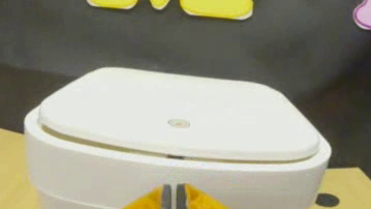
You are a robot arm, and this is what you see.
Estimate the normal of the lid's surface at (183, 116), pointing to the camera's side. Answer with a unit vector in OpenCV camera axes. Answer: [0.11, -0.92, -0.37]
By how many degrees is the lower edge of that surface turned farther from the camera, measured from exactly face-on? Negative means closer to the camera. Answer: -66
